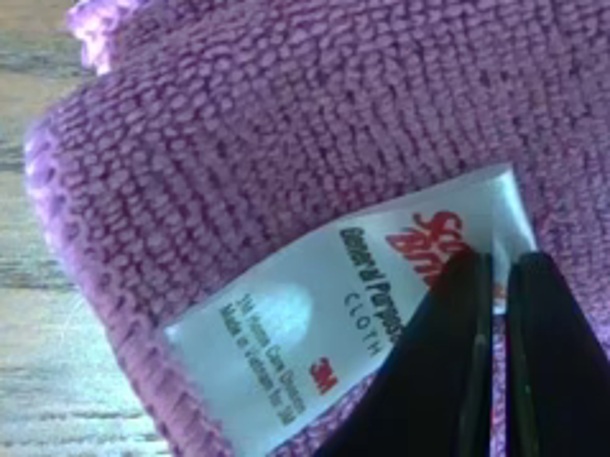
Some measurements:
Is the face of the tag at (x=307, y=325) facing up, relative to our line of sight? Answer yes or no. No
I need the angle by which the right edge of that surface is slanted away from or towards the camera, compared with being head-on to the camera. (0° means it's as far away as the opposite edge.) Towards the camera by 5°
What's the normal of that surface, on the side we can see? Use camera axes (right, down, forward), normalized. [-0.08, 0.40, -0.91]
